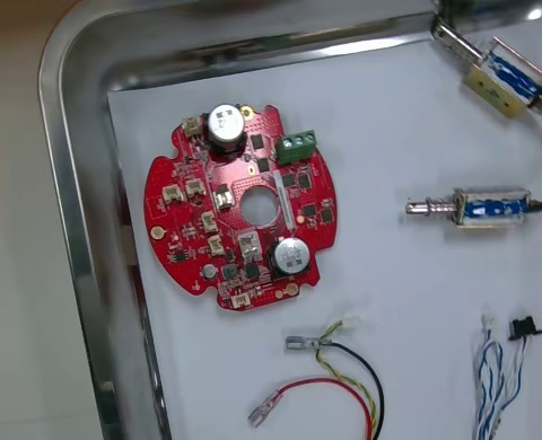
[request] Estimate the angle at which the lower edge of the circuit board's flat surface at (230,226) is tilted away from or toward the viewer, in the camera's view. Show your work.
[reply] Normal (right, down, forward): (0.13, -0.16, -0.98)
Result: Toward the viewer by 9°.
